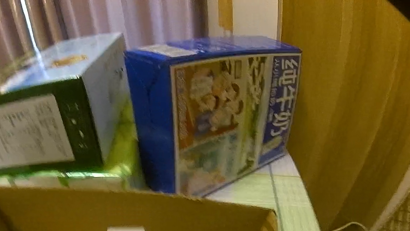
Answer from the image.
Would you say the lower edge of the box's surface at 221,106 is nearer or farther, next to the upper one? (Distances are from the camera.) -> farther
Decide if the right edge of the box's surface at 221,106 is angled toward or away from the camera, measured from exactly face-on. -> away
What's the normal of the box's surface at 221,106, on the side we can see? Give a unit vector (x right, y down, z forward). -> (0.66, 0.35, -0.67)
